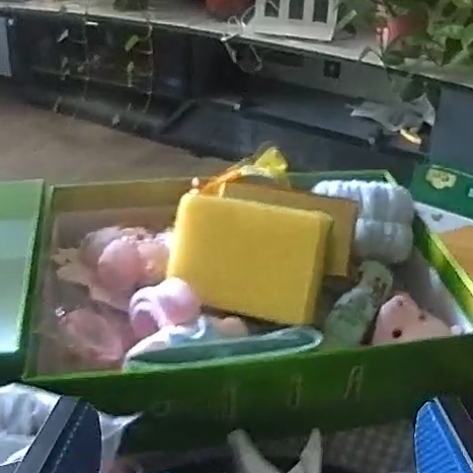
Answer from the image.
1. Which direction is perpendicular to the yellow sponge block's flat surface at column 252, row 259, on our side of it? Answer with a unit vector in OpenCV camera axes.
[-0.31, -0.11, -0.94]
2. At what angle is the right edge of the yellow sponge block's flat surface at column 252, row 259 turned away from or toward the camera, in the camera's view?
17° toward
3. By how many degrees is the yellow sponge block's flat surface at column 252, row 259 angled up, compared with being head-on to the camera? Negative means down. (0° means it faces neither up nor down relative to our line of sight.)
5
